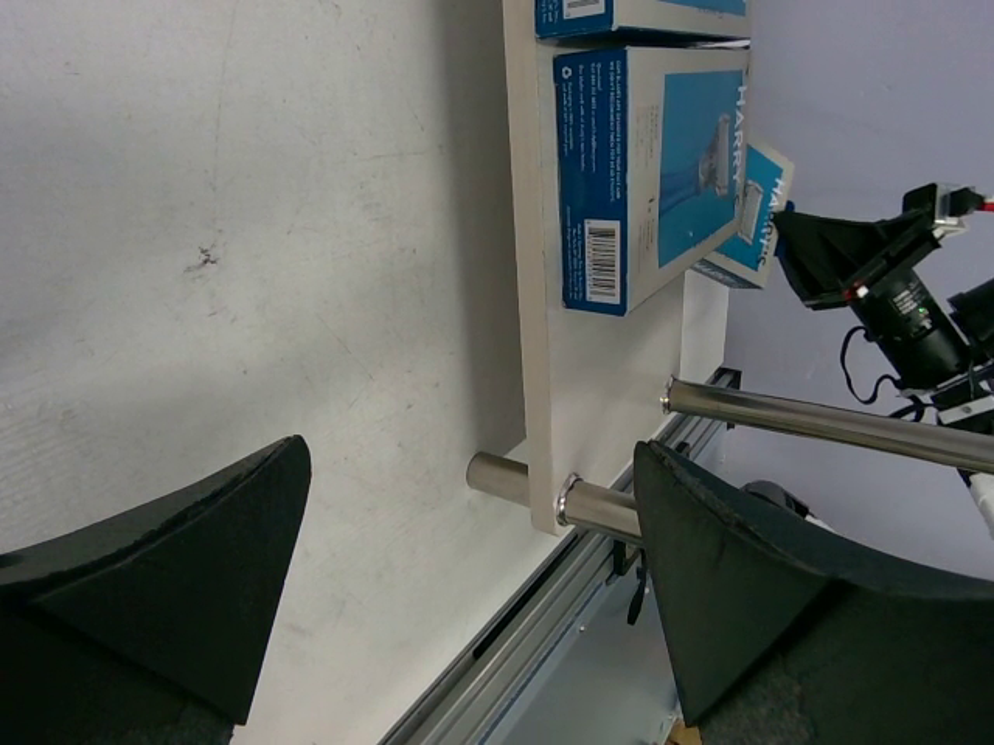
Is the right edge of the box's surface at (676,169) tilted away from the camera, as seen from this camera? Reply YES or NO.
YES
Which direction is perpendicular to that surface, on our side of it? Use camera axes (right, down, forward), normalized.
(0.82, 0.18, -0.54)
